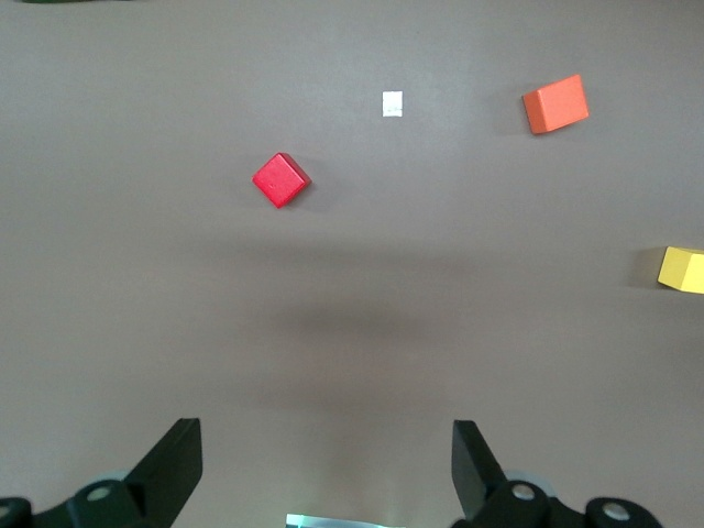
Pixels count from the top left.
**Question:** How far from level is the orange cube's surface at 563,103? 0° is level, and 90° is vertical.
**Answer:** 3 deg

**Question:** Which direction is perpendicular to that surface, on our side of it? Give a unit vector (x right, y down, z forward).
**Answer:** x=-0.02, y=0.30, z=-0.95

